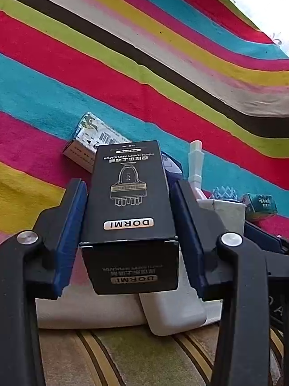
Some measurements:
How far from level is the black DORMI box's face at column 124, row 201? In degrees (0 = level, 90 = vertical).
45 degrees
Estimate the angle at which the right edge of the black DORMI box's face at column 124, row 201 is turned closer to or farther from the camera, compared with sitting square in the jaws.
7 degrees closer
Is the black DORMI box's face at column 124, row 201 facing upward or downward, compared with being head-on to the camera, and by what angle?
49 degrees up
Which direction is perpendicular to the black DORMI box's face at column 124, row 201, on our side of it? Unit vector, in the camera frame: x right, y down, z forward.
[-0.07, -0.77, -0.64]
